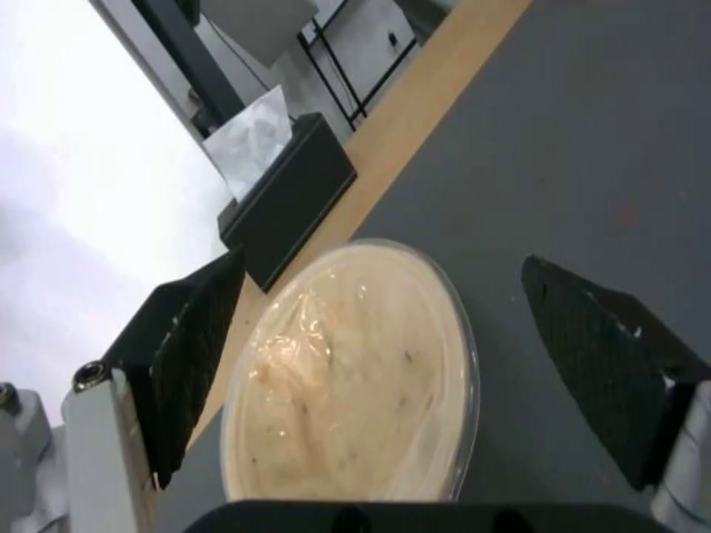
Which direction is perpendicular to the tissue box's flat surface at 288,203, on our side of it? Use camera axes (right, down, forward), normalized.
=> (0.36, 0.24, -0.90)
